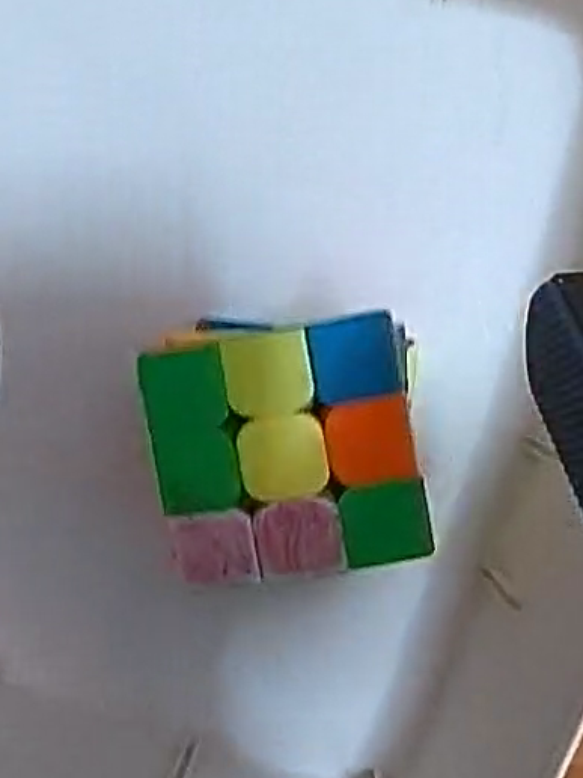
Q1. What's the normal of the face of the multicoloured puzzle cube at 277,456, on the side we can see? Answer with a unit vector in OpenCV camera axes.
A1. [-0.07, 0.06, -1.00]

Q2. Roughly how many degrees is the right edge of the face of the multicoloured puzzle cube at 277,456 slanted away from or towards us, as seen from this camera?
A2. Towards by 5 degrees.

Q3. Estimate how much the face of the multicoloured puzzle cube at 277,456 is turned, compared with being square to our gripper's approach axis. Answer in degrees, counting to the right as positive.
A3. -7

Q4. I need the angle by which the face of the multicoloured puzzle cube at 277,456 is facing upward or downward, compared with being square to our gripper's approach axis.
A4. Up by 32 degrees.

